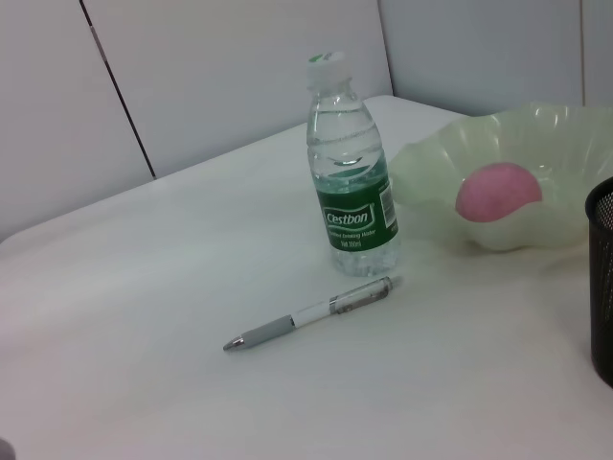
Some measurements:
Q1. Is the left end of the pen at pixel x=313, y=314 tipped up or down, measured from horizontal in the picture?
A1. down

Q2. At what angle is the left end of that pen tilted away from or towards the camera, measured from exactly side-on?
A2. 7° towards

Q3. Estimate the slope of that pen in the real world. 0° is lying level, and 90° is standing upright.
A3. 1°

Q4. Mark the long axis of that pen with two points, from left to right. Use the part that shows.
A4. x=223, y=349 and x=401, y=280

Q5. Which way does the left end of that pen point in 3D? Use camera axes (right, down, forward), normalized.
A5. [-0.93, 0.33, -0.16]

